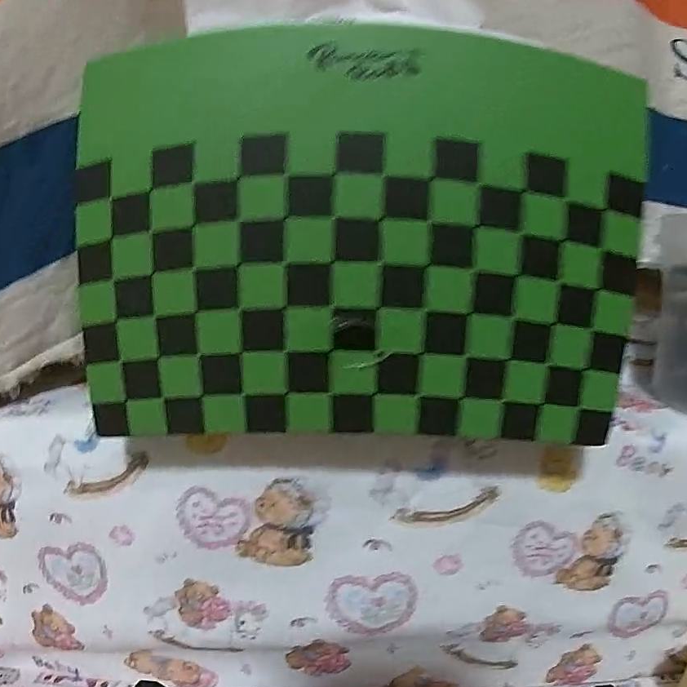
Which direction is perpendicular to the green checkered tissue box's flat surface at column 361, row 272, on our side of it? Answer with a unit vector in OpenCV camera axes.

x=-0.02, y=0.18, z=-0.98

